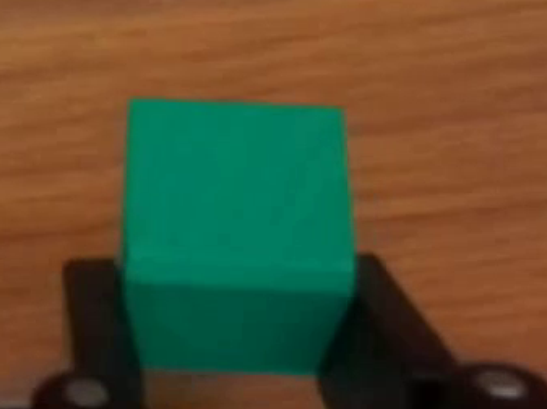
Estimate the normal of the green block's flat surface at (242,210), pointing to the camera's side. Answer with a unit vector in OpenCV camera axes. x=0.05, y=-0.60, z=-0.79
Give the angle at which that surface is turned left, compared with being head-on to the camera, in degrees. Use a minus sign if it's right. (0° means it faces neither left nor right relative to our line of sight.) -2
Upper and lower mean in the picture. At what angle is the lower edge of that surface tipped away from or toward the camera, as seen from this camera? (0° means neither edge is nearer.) Toward the camera by 37 deg
